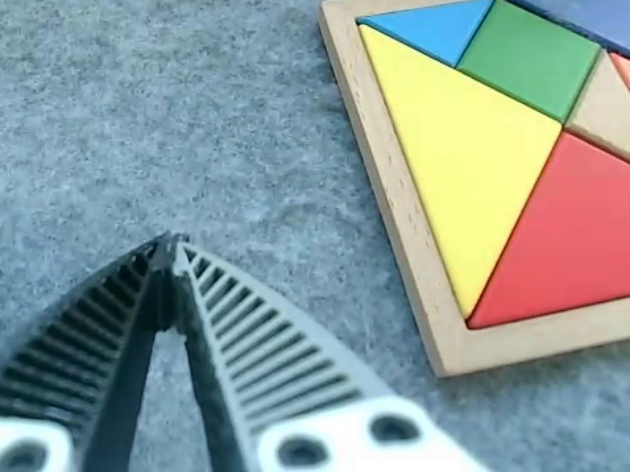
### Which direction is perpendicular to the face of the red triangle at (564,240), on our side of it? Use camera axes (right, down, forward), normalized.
x=0.17, y=-0.29, z=-0.94

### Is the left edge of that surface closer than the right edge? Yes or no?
Yes.

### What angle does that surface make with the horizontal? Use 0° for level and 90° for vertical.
1 deg.

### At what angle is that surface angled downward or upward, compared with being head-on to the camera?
20 deg upward.

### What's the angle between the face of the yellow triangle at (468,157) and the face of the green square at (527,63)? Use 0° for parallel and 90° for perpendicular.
1 deg.

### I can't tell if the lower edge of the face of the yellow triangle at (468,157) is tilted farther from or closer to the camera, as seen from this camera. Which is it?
Closer to the camera.

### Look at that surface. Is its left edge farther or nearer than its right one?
Nearer.

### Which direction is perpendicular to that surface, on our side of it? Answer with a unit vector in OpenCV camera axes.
x=0.15, y=-0.30, z=-0.94

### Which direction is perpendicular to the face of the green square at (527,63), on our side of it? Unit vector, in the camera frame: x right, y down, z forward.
x=0.16, y=-0.32, z=-0.94

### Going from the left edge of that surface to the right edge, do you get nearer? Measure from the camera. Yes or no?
No.

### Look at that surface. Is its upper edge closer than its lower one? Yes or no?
No.

